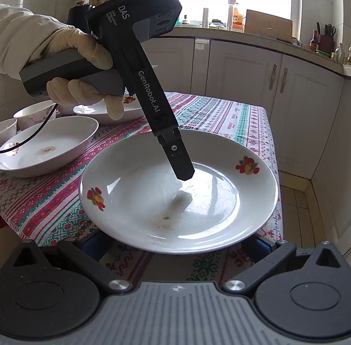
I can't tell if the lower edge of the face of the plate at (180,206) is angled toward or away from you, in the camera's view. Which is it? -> Toward
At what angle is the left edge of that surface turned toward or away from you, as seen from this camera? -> 2 degrees away
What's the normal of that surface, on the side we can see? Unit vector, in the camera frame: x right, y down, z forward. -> (-0.03, -0.82, -0.57)
